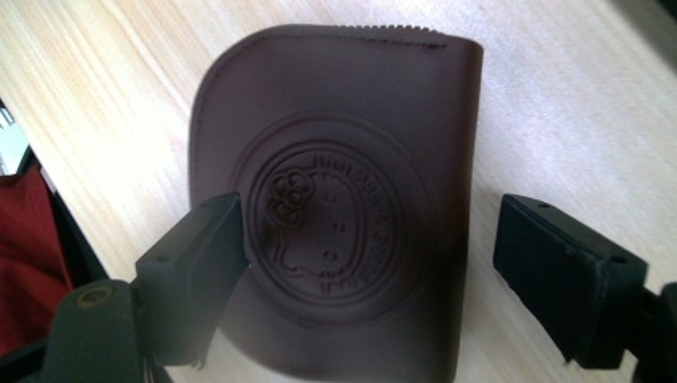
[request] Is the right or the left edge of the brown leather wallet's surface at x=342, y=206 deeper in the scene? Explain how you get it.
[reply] Normal (right, down, forward): [-0.29, 0.10, -0.95]
Result: the left edge
